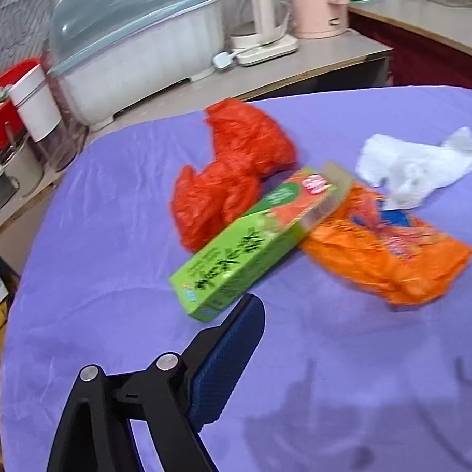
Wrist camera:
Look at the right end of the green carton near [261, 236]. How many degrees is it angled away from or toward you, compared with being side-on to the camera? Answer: Toward by 2°
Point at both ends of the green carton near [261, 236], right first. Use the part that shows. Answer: [344, 167] and [182, 308]
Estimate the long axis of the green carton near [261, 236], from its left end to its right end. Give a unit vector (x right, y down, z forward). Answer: [0.76, -0.64, -0.09]
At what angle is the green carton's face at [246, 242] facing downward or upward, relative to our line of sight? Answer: Up by 30°
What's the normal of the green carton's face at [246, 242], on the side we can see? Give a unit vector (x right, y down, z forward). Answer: [-0.46, -0.46, -0.76]
